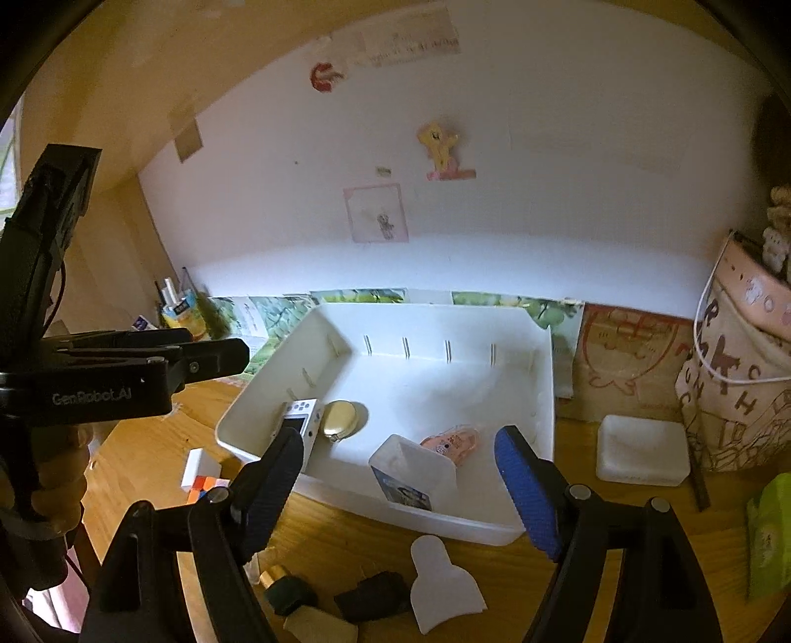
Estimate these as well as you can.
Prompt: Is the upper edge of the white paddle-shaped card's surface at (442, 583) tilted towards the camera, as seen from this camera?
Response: nope

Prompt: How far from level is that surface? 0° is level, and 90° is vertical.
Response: 8°

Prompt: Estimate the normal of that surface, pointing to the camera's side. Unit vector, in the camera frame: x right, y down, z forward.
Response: x=-0.22, y=-0.87, z=-0.44

